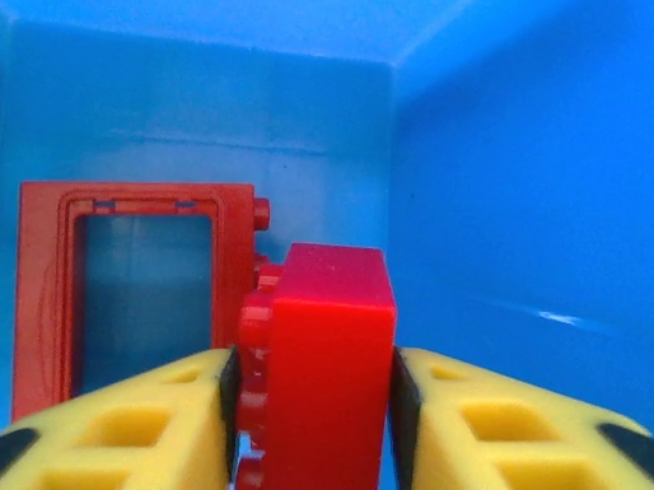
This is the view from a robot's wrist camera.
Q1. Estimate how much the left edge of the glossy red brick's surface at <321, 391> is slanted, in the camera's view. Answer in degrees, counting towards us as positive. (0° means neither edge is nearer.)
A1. -1

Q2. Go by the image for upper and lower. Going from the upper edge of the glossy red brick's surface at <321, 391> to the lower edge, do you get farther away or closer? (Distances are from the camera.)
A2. farther away

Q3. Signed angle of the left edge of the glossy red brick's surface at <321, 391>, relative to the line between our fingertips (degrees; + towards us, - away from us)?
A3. -2

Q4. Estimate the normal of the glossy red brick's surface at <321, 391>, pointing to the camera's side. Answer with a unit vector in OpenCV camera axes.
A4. x=0.00, y=0.27, z=-0.96

